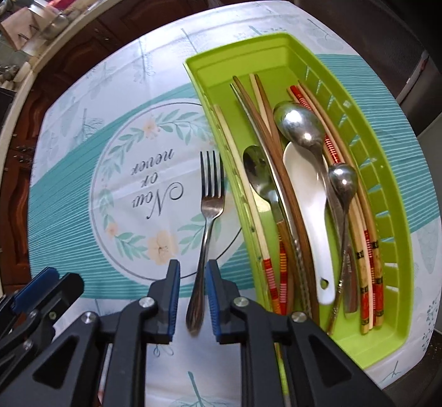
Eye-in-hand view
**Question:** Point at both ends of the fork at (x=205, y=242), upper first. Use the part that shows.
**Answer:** (x=218, y=151) and (x=190, y=333)

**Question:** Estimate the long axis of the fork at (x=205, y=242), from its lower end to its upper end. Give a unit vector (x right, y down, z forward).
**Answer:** x=0.13, y=-0.98, z=0.16

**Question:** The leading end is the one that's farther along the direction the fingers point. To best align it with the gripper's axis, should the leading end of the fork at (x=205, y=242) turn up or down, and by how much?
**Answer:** turn it 71° down

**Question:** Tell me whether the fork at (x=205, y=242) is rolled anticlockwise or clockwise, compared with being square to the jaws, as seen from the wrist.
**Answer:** clockwise

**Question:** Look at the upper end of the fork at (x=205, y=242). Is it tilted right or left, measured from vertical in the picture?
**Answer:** right

